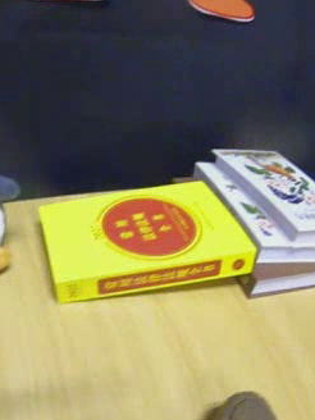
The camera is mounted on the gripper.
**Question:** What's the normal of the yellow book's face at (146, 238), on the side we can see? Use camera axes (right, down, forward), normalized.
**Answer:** [0.02, -0.81, -0.59]

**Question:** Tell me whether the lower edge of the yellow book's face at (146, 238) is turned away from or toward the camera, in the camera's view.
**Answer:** toward

